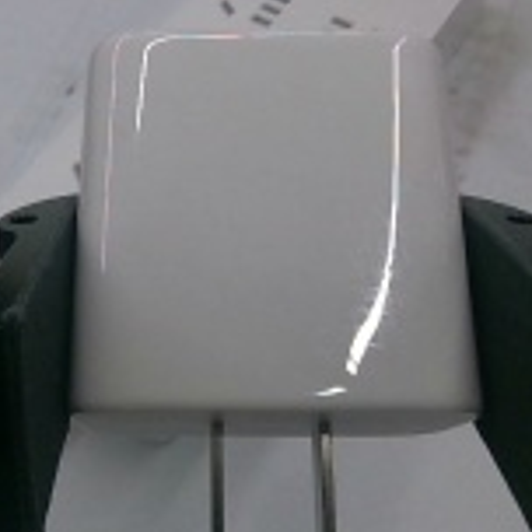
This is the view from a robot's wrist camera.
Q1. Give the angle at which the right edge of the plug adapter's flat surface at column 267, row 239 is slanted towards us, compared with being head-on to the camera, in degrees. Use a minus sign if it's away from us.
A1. -2

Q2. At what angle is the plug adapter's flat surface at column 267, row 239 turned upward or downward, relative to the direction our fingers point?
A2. Upward by 34°

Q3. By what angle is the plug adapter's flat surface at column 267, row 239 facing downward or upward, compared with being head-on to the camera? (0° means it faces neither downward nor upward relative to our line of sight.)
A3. Upward by 16°

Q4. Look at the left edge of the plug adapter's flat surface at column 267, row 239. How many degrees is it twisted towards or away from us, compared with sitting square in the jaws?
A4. Away from us by 3°

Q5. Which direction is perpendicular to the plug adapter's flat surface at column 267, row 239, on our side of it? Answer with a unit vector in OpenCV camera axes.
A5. [0.04, -0.25, -0.97]

